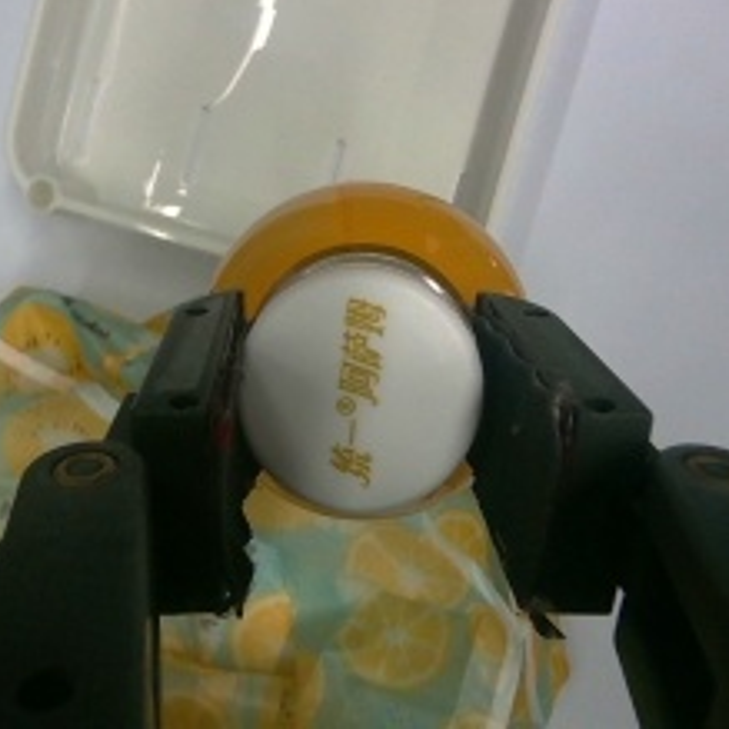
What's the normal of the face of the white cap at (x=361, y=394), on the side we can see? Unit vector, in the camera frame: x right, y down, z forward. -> x=-0.02, y=0.23, z=-0.97
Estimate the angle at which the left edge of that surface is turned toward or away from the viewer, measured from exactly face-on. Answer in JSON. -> {"direction": "away", "degrees": 1}
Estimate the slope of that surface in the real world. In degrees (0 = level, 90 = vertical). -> 7°
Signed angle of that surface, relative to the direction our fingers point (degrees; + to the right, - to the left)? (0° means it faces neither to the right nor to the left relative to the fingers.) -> -6
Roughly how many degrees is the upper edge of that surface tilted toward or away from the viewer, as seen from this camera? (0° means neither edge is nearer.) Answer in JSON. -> {"direction": "toward", "degrees": 16}
